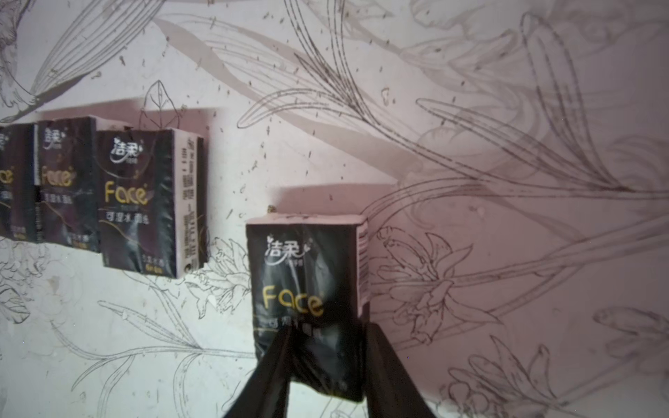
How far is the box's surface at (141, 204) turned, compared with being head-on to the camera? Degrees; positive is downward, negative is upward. 7
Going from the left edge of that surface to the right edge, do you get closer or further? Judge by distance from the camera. closer
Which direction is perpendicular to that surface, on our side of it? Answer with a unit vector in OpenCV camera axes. x=-0.24, y=0.09, z=-0.97
